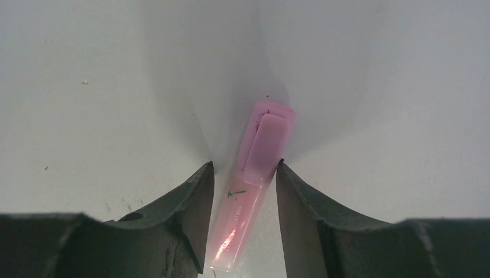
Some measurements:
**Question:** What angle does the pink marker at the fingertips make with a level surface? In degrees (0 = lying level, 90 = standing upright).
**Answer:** 1 degree.

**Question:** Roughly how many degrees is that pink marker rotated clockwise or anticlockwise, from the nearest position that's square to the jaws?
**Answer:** Clockwise by 19 degrees.

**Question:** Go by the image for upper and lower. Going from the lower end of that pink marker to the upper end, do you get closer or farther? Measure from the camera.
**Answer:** Closer.

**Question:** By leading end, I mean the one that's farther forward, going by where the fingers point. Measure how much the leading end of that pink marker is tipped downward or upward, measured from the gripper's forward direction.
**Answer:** Up by 60 degrees.

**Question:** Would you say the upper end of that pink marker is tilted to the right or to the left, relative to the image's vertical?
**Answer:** Right.

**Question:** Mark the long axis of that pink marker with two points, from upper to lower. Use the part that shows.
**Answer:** (278,102) and (218,271)

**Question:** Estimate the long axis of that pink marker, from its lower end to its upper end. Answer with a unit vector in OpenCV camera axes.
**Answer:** (0.29, -0.89, -0.34)

